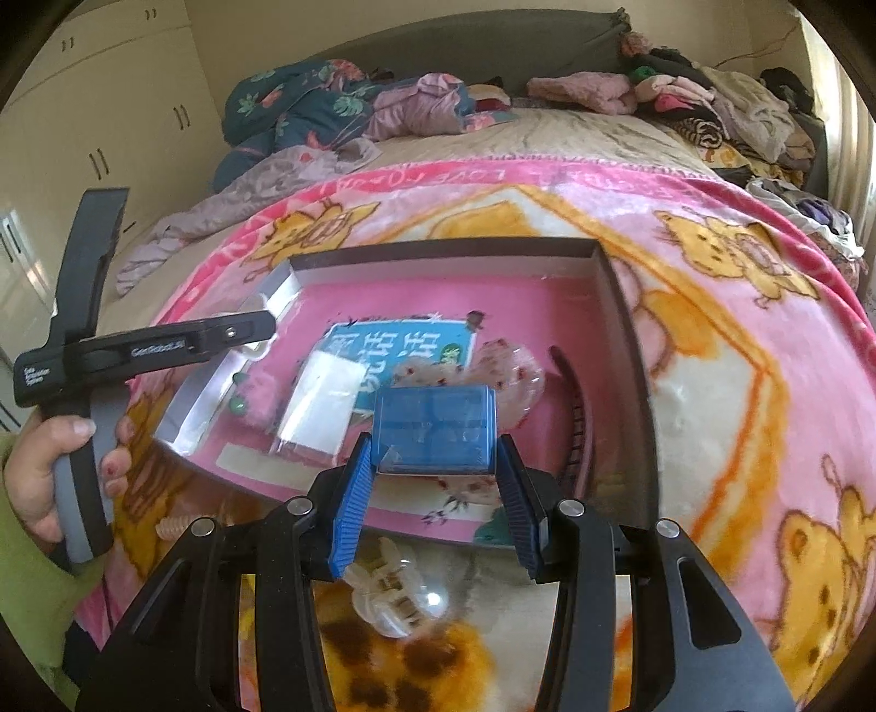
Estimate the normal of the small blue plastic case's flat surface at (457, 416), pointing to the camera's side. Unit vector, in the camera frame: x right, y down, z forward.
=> (-0.10, -0.42, -0.90)
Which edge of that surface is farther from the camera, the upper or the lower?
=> Upper
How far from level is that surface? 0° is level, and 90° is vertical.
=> 19 degrees
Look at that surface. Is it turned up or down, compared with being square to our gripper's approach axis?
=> Up
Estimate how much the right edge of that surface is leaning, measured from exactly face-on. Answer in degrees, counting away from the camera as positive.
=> -2
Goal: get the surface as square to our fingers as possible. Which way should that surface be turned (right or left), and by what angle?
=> Turn it 8 degrees right
